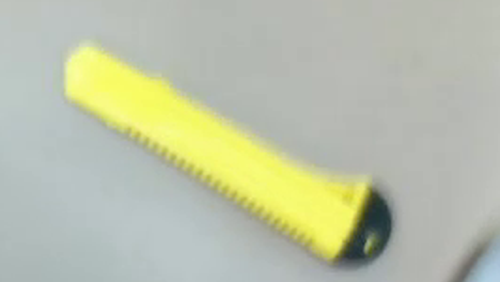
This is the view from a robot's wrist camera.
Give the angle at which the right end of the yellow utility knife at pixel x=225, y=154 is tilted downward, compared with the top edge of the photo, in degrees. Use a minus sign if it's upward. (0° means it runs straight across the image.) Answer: 30
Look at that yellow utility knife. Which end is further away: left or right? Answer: right
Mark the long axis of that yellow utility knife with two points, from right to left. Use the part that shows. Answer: x=382, y=251 and x=63, y=64
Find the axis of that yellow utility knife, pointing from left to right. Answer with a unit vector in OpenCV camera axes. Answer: [0.82, 0.48, 0.30]
